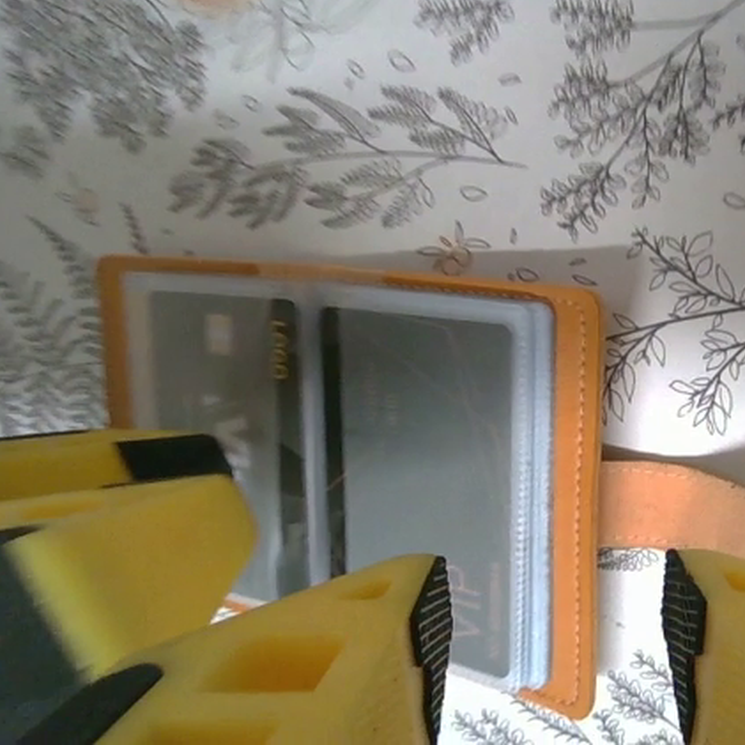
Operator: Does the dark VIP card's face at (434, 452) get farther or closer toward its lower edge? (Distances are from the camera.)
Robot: farther
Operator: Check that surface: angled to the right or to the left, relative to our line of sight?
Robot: to the left
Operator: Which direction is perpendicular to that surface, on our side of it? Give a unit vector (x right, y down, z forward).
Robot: (-0.59, 0.20, -0.78)
